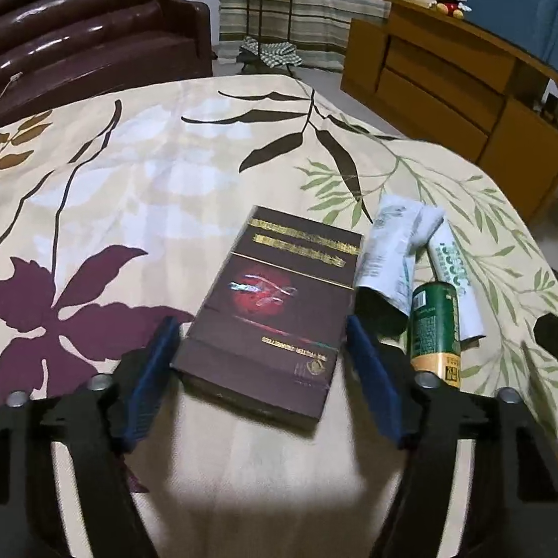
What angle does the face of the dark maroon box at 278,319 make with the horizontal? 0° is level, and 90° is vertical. 3 degrees
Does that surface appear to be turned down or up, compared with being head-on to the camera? up
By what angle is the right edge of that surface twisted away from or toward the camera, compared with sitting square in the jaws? 0 degrees
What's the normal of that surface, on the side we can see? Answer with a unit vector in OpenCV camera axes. (0.06, -0.56, -0.83)
